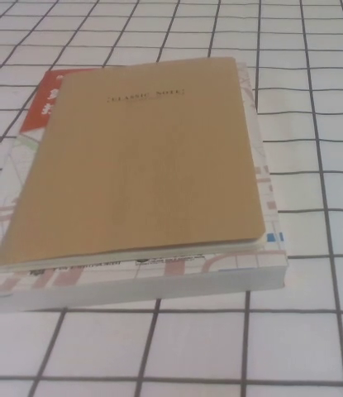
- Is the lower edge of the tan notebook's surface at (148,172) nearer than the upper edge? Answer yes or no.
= Yes.
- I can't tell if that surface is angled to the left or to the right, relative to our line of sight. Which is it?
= Left.
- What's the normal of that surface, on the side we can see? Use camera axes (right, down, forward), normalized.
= x=-0.16, y=-0.73, z=-0.66
